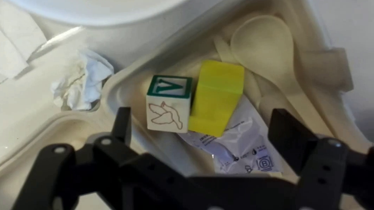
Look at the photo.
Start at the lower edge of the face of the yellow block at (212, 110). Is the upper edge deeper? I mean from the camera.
no
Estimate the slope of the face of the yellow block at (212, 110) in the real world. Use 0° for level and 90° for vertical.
7°
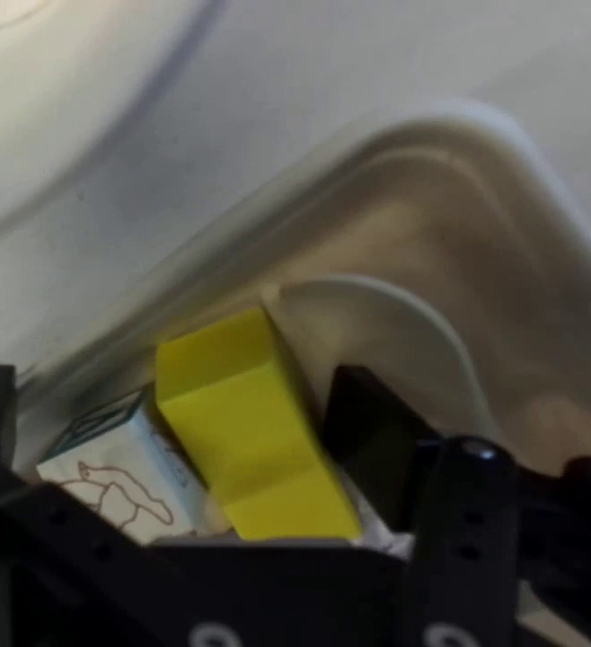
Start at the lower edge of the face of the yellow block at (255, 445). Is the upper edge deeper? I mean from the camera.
no
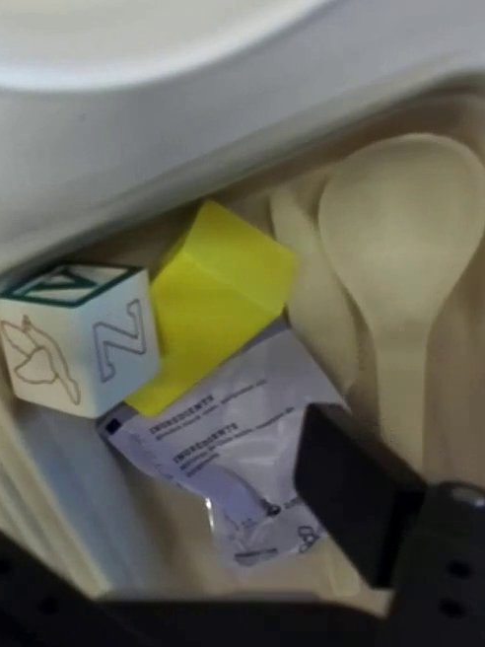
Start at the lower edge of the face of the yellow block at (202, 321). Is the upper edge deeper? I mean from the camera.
no
